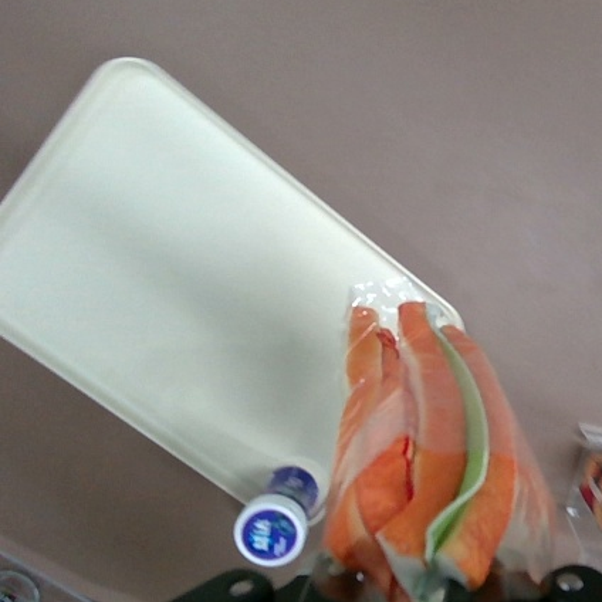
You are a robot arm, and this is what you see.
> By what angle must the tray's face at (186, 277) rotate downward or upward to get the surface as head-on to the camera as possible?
turn it up by 4°
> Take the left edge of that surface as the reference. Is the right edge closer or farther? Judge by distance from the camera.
closer
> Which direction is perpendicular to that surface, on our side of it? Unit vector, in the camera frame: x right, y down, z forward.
x=-0.22, y=0.10, z=-0.97
